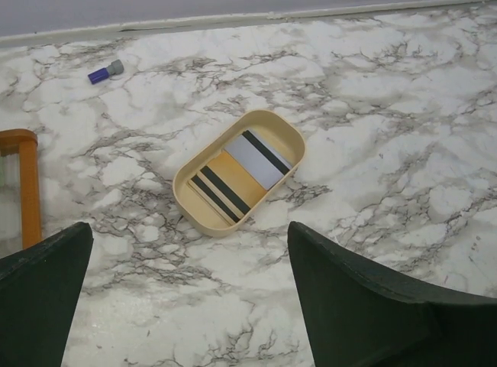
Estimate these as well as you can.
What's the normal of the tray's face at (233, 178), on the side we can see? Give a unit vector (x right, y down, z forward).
[0.16, -0.39, -0.91]
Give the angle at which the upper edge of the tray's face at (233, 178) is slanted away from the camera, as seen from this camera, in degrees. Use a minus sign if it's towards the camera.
24
